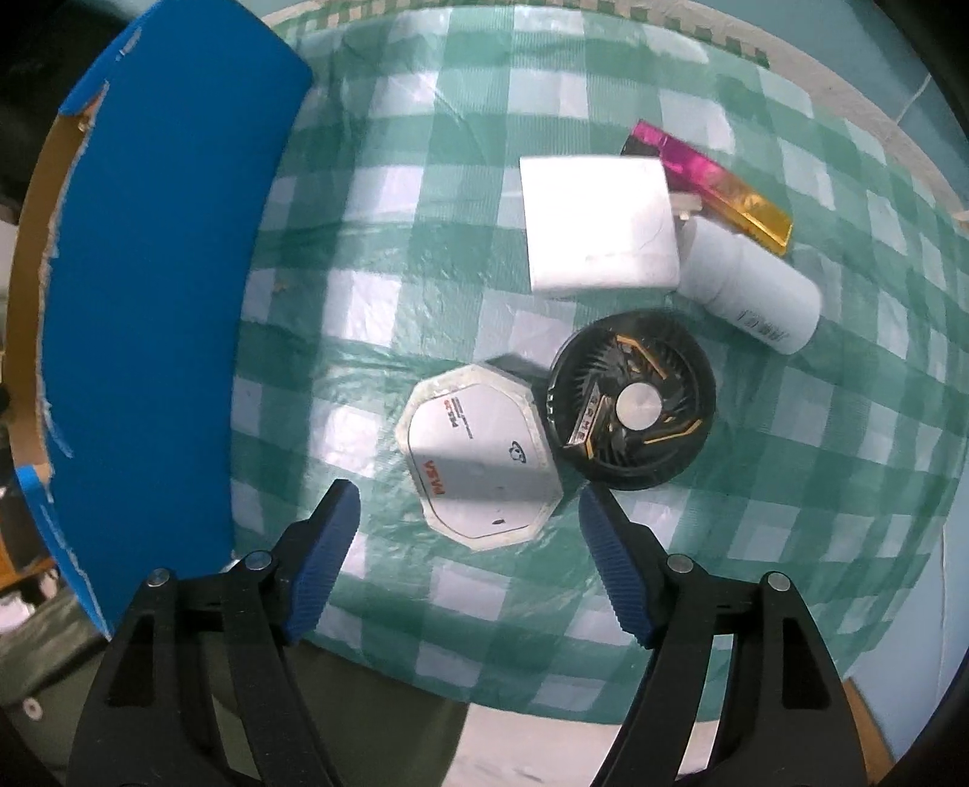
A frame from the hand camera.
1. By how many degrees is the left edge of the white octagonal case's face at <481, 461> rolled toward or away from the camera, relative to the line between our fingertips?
12° away
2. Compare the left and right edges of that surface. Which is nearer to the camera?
right
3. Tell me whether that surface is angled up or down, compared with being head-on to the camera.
down
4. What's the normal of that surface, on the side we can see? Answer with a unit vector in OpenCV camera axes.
[-0.17, 0.11, -0.98]
